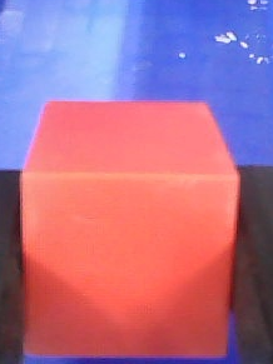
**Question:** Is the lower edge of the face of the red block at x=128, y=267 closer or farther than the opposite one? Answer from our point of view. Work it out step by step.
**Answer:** Normal (right, down, forward): [0.04, 0.48, -0.87]
Result: Farther

